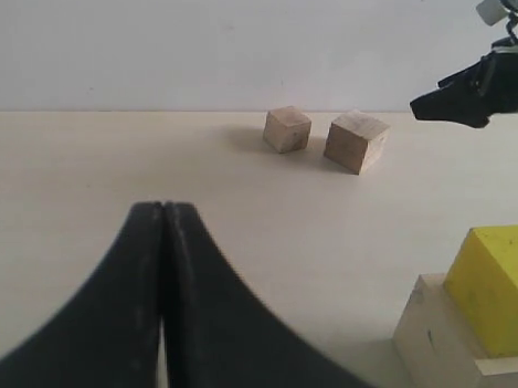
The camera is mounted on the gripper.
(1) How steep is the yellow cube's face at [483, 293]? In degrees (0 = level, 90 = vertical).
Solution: 89°
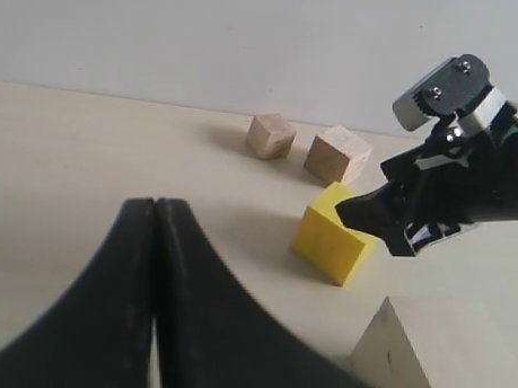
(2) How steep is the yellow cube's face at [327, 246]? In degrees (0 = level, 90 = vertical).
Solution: 89°
